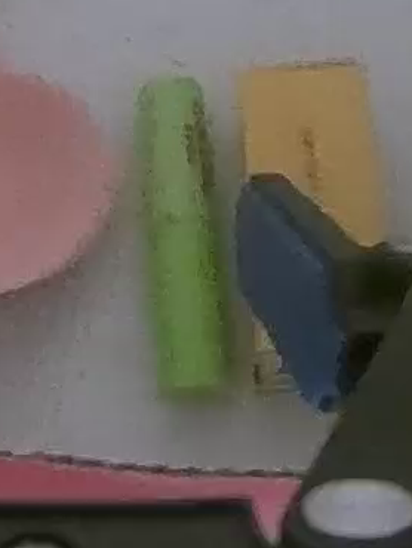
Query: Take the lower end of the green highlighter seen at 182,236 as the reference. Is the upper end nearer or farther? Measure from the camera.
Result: Farther
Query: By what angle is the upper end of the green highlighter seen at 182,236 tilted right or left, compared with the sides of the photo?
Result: Left by 5°
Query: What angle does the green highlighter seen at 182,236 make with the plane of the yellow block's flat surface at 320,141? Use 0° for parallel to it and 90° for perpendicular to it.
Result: 2°
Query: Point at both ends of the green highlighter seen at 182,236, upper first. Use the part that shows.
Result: 167,77 and 195,394
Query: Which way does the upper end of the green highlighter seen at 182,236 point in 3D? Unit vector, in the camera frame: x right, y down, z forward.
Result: [-0.10, -0.95, 0.30]
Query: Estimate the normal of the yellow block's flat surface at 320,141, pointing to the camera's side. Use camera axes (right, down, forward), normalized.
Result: [-0.07, -0.32, -0.94]
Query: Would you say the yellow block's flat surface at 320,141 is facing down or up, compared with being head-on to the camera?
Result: Up
